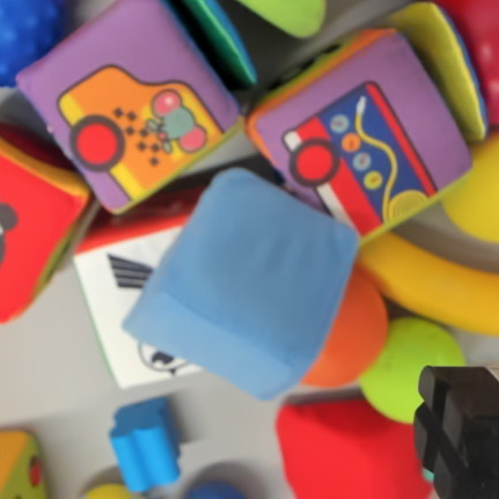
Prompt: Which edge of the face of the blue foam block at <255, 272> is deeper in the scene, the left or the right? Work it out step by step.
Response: Normal (right, down, forward): x=0.28, y=-0.22, z=-0.93
Result: right

